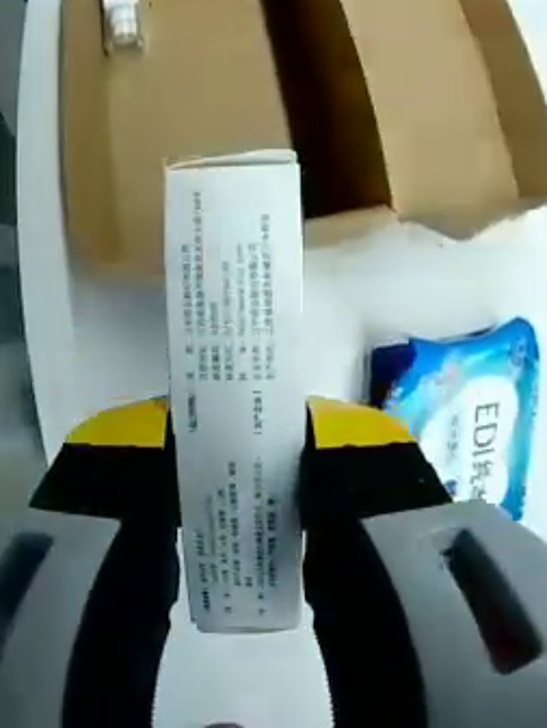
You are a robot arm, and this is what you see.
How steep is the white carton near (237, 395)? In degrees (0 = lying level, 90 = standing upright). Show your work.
Ends: upper (227, 153); lower (248, 631)
Axis, lower to upper (right, down, forward): x=-0.04, y=-0.98, z=-0.20
Up: x=0.07, y=0.15, z=-0.99
Result: 3 degrees

